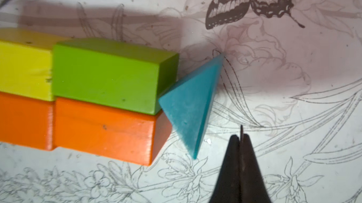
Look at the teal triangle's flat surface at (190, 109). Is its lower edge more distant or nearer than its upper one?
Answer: More distant.
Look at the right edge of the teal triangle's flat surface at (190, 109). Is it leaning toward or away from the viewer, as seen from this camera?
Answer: Toward the viewer.
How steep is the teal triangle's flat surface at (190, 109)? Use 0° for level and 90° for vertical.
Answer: 4 degrees.
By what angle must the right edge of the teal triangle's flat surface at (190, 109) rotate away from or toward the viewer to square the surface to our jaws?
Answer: Turn it away from the viewer by 2 degrees.
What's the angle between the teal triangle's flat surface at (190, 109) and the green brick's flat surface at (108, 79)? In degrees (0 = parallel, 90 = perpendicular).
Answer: 4 degrees.
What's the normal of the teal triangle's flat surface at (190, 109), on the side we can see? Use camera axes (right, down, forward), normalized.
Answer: [-0.33, 0.34, -0.88]
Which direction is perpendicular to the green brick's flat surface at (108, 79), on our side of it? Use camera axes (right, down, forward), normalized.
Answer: [-0.33, 0.40, -0.86]
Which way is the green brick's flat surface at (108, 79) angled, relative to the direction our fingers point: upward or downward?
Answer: Upward.
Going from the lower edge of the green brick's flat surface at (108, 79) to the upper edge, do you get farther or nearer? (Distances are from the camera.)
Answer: Nearer.
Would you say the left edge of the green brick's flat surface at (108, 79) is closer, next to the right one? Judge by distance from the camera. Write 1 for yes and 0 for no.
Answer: 0
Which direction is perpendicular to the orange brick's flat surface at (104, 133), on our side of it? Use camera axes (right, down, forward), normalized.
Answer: [-0.33, 0.40, -0.86]
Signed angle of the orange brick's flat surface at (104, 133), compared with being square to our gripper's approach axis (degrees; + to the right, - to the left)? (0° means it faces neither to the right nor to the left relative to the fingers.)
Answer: -2
